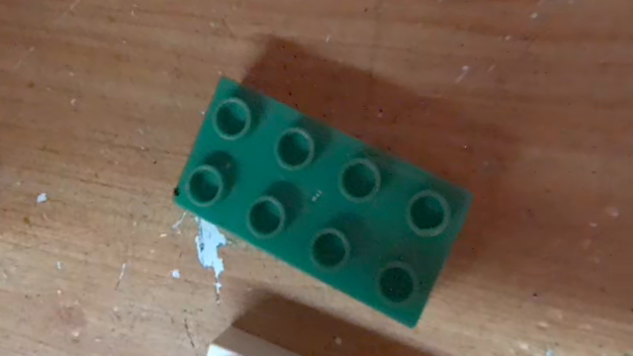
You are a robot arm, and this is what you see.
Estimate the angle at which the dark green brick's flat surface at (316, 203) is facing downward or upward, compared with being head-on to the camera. 0°.
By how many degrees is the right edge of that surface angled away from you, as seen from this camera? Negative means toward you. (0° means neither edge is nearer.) -6
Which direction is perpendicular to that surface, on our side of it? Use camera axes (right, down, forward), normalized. (-0.10, -0.03, -0.99)
